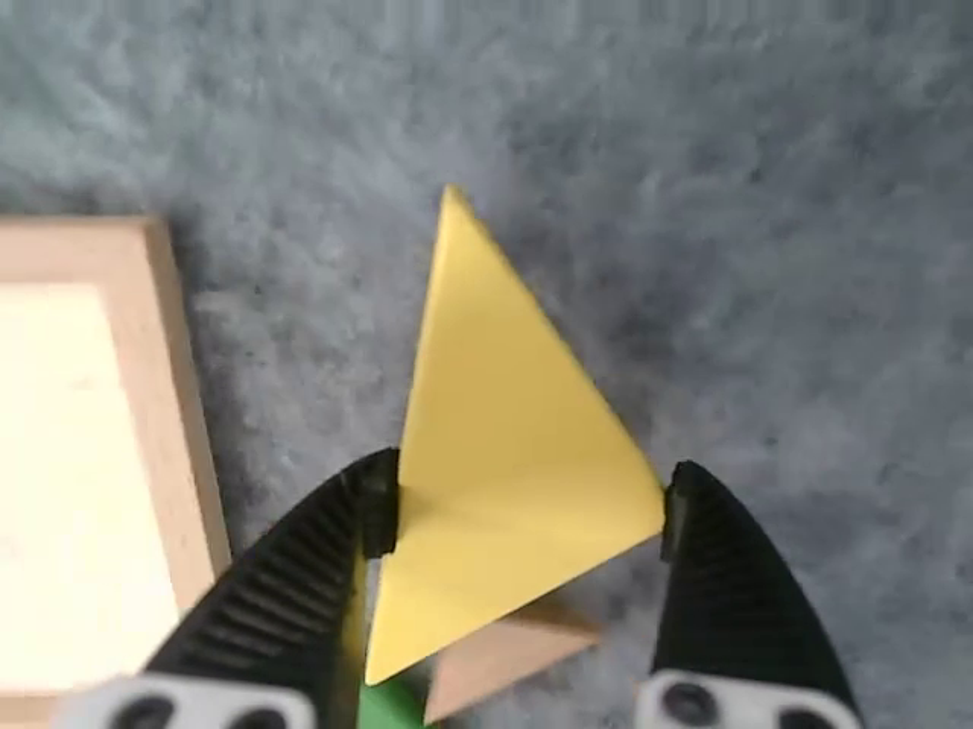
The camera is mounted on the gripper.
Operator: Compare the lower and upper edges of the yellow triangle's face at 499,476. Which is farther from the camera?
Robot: Lower.
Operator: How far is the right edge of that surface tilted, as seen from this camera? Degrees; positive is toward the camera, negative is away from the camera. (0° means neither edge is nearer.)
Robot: 2
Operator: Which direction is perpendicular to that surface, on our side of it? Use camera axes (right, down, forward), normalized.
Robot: [-0.04, 0.37, -0.93]
